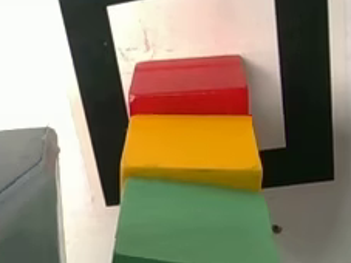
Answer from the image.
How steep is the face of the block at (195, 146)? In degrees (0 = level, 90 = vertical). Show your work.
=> Normal (right, down, forward): x=0.00, y=-0.88, z=-0.47
Up: x=-0.01, y=0.40, z=-0.92
Result: 85 deg.
